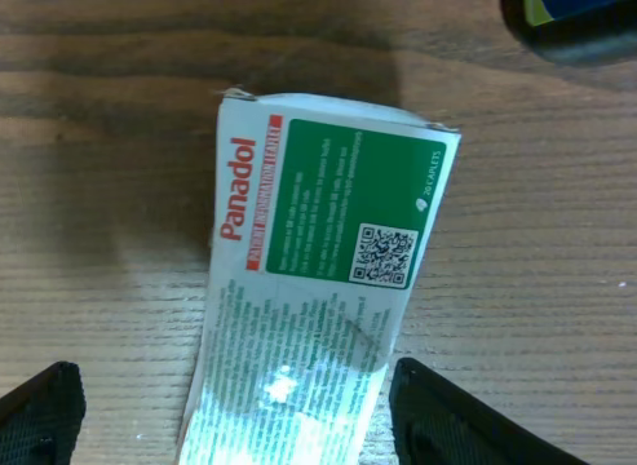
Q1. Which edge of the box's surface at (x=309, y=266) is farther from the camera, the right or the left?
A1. right

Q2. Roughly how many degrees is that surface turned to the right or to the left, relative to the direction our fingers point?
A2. 2° left

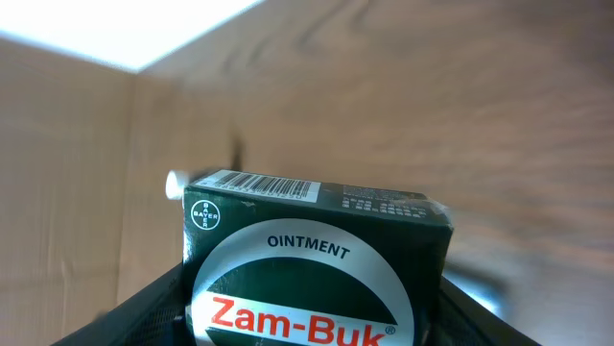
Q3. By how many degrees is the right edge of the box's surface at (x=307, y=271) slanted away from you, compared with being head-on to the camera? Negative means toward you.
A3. -6

